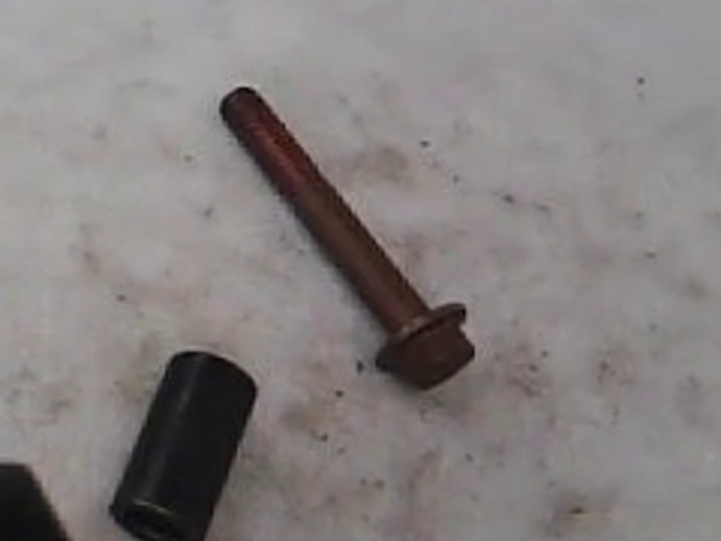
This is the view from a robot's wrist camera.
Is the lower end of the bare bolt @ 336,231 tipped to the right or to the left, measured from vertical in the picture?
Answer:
Right
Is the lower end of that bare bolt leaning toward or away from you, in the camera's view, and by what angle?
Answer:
Toward by 21°
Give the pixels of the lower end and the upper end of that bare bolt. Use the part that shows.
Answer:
450,378 and 229,92
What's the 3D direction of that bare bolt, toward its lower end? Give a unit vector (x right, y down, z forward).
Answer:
[0.56, 0.76, -0.33]
